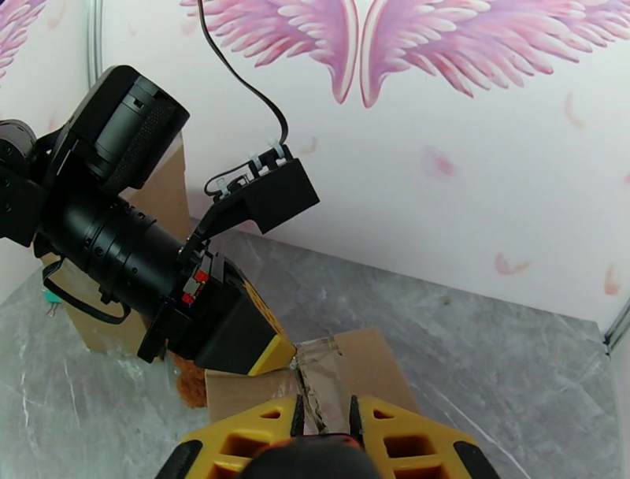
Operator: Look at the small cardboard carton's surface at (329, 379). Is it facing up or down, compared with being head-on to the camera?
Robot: up
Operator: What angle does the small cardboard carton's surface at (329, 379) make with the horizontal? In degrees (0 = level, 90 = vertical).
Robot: 5 degrees
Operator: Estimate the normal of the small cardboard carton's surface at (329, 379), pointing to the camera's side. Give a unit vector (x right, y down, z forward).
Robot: x=-0.02, y=-0.85, z=-0.53
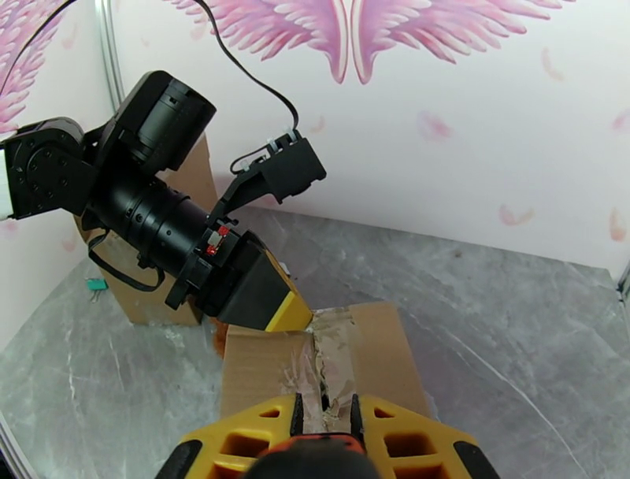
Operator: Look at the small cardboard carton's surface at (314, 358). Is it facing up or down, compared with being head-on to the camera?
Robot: up
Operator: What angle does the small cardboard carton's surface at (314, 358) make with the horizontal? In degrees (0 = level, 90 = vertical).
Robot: 1 degree
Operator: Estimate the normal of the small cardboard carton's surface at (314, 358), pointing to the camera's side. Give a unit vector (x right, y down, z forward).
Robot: x=-0.10, y=-0.80, z=-0.60
